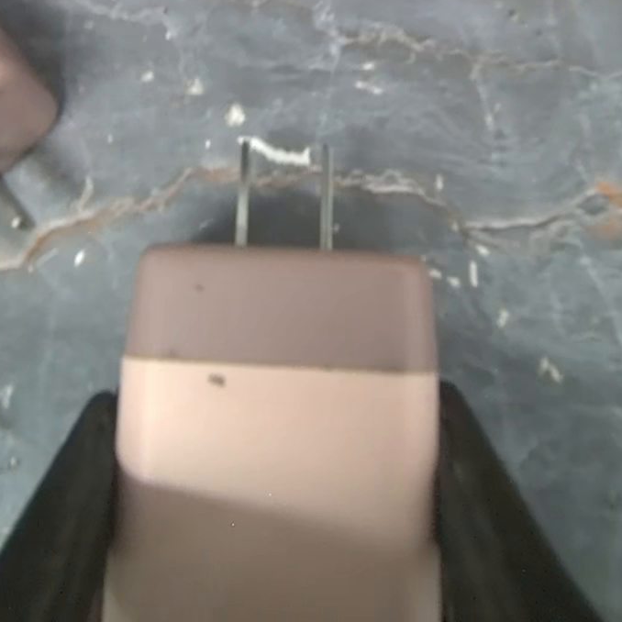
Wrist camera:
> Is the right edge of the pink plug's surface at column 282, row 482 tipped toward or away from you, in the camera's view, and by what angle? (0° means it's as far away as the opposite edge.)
0 deg
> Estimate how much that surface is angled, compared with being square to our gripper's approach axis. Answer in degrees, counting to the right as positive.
-1
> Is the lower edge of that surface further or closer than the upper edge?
Further
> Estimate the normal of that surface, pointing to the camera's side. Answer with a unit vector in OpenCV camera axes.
[0.04, 0.11, -0.99]
